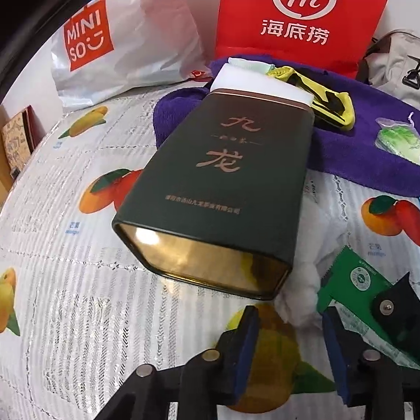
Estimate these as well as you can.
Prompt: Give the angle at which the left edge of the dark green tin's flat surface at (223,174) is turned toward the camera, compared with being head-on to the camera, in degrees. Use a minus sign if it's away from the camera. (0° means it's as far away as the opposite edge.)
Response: -2

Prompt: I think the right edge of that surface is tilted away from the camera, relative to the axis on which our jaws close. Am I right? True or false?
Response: true

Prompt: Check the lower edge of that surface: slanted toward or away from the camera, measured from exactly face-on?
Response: toward the camera

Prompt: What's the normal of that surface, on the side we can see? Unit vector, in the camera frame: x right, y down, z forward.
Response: x=-0.08, y=-0.58, z=-0.81

